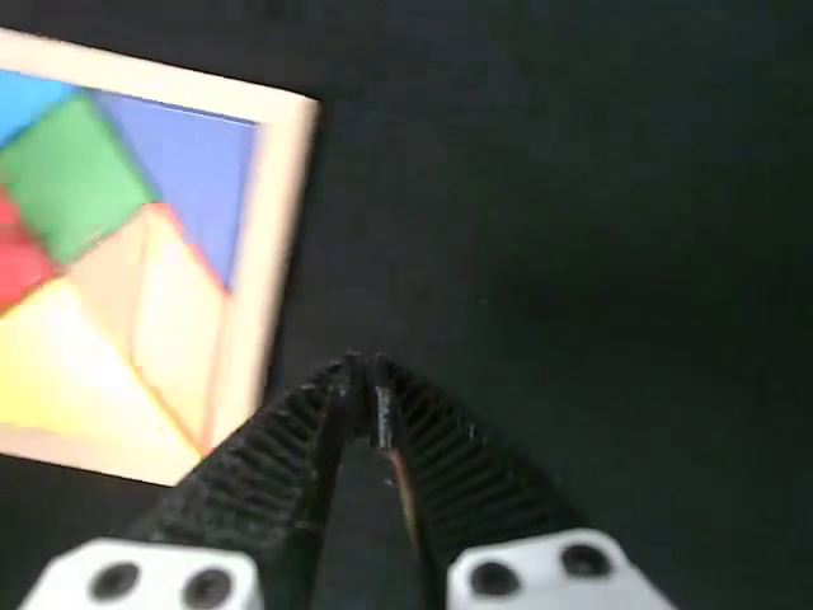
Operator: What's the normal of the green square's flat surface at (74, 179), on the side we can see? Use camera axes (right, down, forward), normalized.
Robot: (-0.04, 0.18, -0.98)
